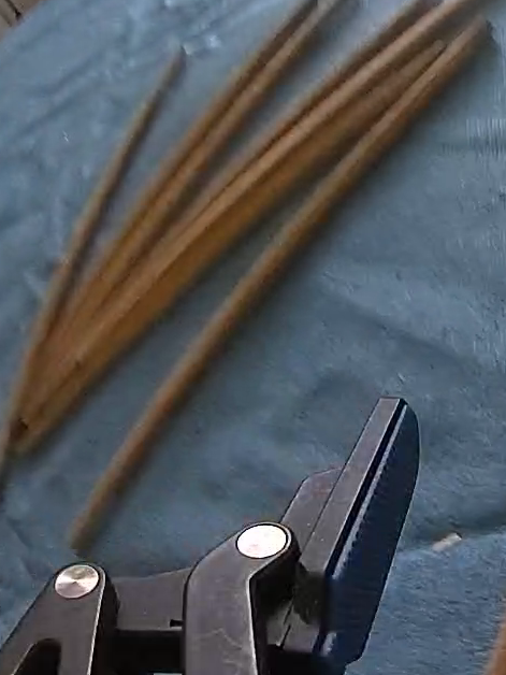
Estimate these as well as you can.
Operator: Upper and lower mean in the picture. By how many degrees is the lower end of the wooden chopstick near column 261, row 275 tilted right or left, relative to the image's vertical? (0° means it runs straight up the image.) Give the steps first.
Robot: Ends: lower column 71, row 546; upper column 486, row 25
Result: 39° left
